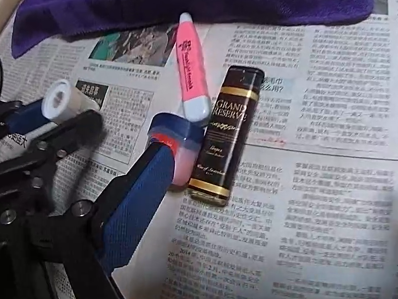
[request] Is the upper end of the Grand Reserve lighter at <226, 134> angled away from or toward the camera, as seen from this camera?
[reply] away
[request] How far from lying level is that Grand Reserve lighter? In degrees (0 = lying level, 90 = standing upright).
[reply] 1 degree
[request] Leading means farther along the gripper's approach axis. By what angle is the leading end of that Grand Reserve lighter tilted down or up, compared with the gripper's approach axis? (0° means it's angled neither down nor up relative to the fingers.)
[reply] up by 44 degrees
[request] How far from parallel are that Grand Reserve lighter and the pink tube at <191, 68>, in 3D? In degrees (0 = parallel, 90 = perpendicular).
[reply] 32 degrees
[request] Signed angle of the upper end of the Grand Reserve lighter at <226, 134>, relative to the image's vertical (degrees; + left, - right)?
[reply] -18
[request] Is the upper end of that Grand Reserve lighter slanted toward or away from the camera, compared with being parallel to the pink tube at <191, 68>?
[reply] toward
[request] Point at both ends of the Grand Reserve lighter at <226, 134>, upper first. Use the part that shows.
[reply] <250, 65> and <205, 202>
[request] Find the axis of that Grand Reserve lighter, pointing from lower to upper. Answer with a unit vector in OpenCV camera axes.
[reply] x=0.33, y=-0.93, z=0.16
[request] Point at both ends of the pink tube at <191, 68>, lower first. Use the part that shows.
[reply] <200, 123> and <184, 13>
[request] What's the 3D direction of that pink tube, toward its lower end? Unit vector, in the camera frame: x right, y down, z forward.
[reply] x=0.17, y=0.91, z=-0.39
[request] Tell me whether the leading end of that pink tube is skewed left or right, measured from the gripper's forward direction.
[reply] left
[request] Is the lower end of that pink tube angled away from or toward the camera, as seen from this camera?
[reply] toward
